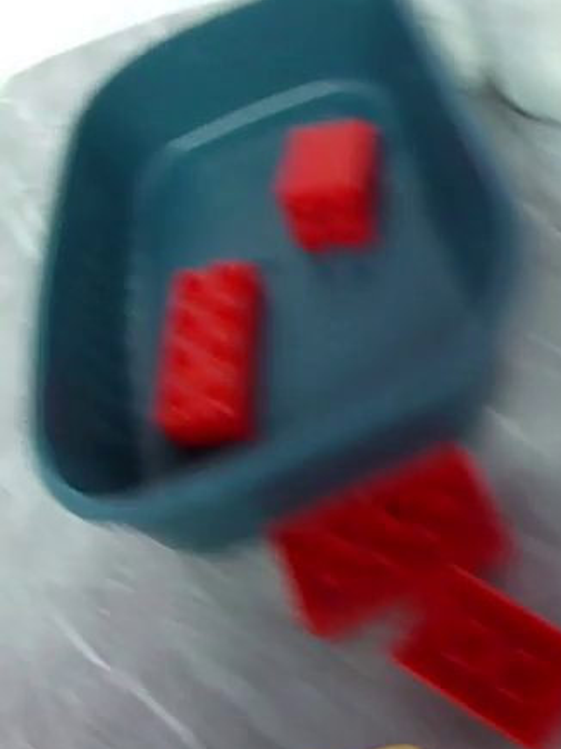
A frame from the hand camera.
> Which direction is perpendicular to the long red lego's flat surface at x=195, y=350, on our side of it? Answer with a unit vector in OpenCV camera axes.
(-0.30, -0.52, -0.80)
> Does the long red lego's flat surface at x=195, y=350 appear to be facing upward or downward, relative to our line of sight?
Upward
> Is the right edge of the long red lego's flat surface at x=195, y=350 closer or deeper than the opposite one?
Closer
